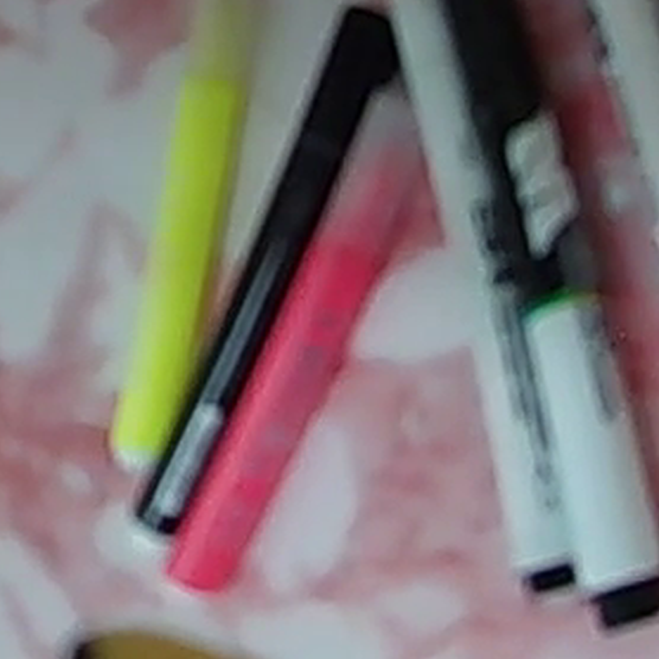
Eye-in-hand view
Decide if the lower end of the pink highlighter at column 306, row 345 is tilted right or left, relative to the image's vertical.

Left

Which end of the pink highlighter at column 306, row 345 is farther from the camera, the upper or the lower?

Lower

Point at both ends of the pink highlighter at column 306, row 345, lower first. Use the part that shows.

column 190, row 589 and column 412, row 95

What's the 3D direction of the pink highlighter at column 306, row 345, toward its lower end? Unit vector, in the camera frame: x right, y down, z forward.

[-0.38, 0.88, 0.29]

